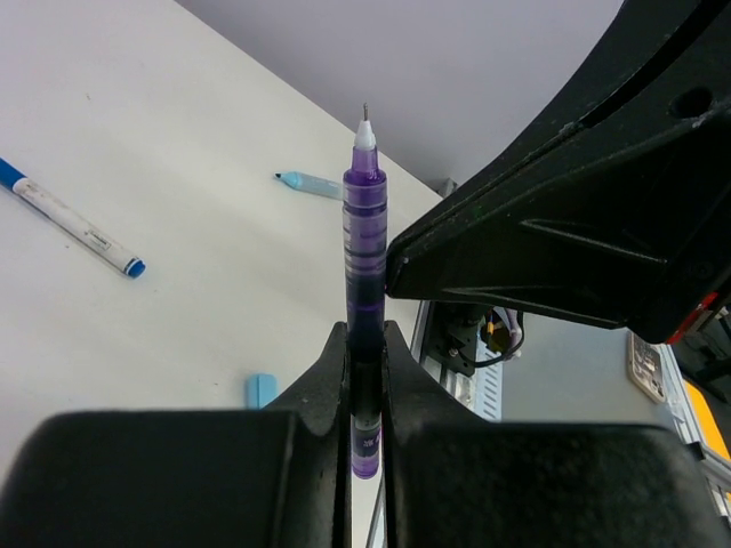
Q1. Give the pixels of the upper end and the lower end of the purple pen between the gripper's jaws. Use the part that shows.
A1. (x=366, y=105) and (x=366, y=477)

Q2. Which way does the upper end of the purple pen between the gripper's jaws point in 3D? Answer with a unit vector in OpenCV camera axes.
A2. x=0.00, y=-0.88, z=-0.48

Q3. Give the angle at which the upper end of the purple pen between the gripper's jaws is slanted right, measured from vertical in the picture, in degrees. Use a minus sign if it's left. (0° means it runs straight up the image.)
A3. 0

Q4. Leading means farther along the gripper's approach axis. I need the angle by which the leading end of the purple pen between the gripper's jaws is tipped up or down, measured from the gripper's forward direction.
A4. Up by 69°.

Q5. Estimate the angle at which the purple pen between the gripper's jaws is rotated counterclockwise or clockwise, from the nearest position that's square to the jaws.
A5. Clockwise by 1°.

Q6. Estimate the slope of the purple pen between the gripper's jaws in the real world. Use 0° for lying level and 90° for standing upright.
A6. 54°.

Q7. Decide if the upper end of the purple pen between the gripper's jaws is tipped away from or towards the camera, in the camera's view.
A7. Towards.

